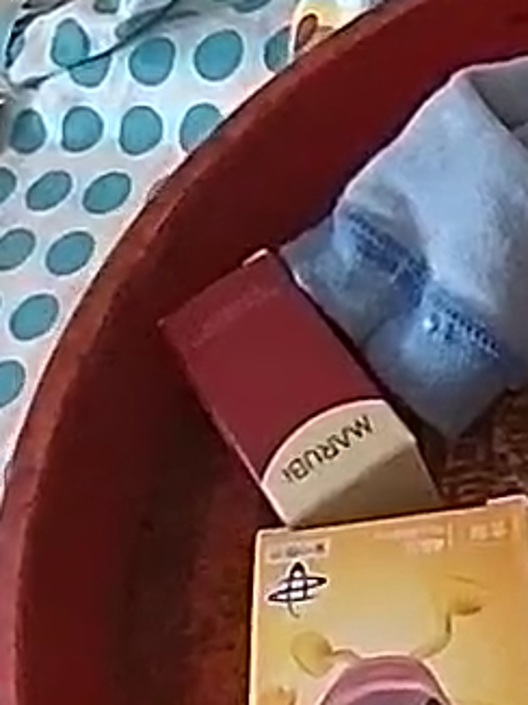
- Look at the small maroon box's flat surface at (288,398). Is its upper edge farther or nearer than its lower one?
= farther
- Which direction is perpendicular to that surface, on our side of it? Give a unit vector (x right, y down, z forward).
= [-0.34, -0.57, -0.74]
